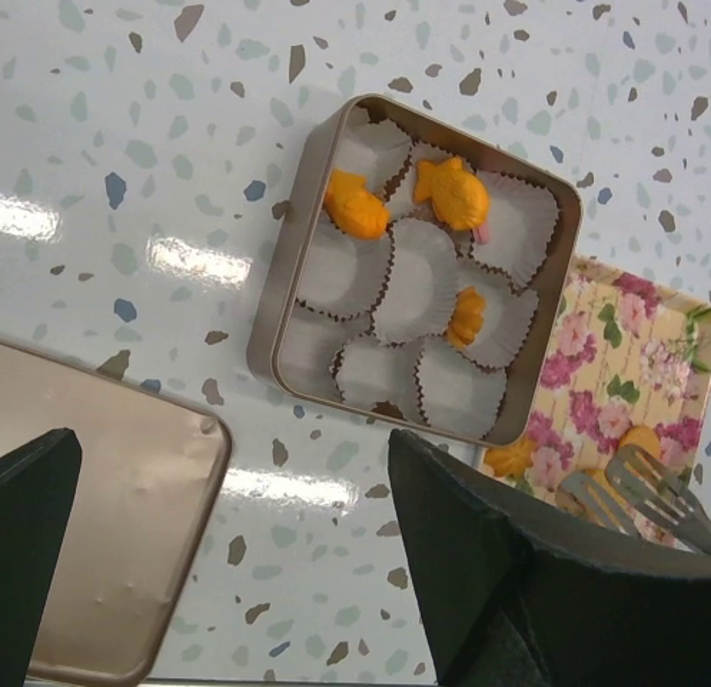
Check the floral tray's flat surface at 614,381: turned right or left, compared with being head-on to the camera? Right.
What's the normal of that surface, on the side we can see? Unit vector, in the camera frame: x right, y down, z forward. (0.44, 0.03, -0.90)
